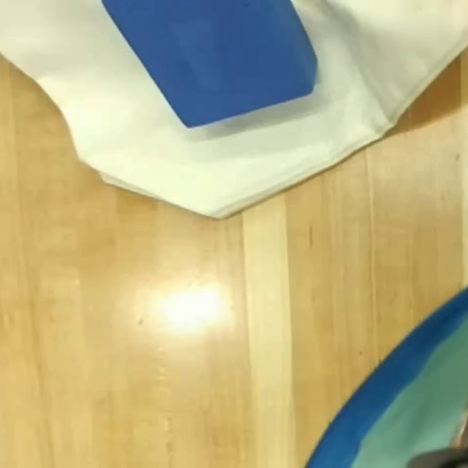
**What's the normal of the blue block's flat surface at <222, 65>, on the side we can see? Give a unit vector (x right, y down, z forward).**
(-0.05, 0.63, -0.77)

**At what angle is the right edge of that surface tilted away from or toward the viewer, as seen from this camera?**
Toward the viewer by 5°

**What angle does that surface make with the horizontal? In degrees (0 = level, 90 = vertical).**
44°

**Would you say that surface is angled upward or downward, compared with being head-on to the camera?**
Downward

